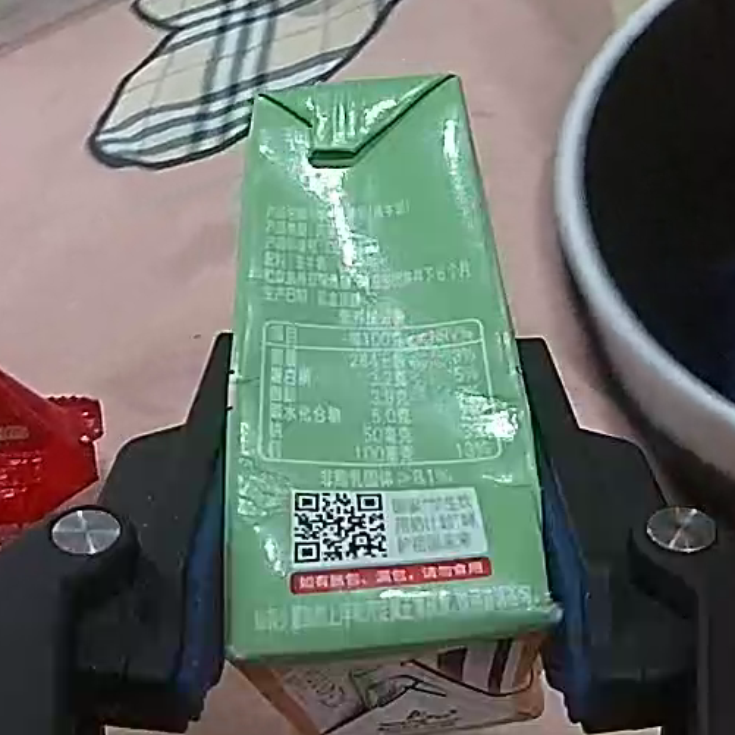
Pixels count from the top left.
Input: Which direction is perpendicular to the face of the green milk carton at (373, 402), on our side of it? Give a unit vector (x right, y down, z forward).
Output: [-0.04, -0.53, -0.84]
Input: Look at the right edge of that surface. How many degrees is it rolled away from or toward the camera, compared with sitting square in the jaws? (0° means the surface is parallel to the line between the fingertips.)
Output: 2 degrees toward
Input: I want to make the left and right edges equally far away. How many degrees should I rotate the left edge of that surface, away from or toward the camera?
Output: turn it 2 degrees toward the camera
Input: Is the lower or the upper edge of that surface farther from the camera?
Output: upper
